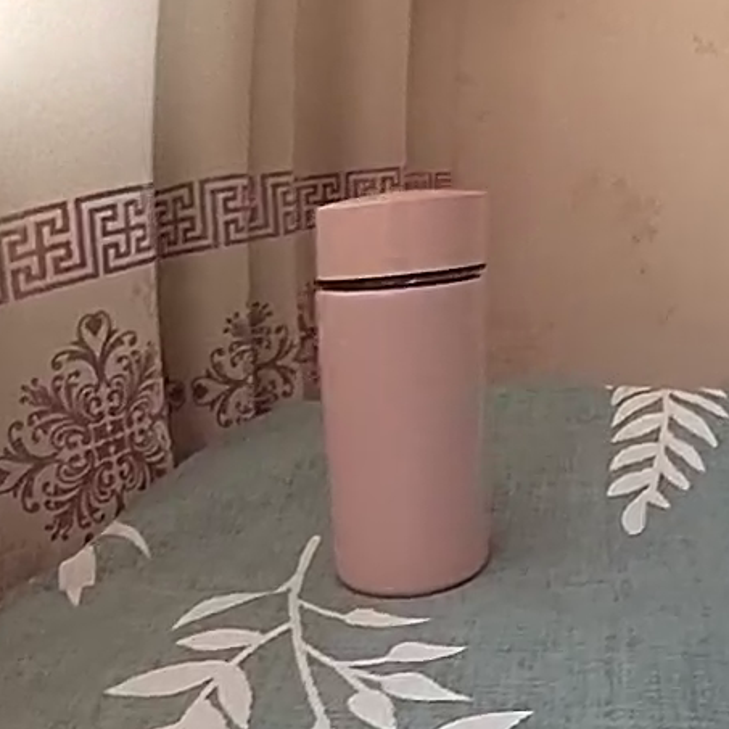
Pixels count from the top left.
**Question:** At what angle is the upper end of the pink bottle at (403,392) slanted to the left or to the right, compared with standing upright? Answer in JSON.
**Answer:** {"direction": "right", "degrees": 1}

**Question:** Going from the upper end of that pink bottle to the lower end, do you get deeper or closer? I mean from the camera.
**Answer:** Deeper.

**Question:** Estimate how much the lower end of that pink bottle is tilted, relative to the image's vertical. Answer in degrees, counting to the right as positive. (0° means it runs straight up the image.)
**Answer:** 1

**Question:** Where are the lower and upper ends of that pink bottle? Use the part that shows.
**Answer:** (410,596) and (405,192)

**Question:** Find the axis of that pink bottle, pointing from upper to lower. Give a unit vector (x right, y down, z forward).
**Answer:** x=0.06, y=0.98, z=0.20

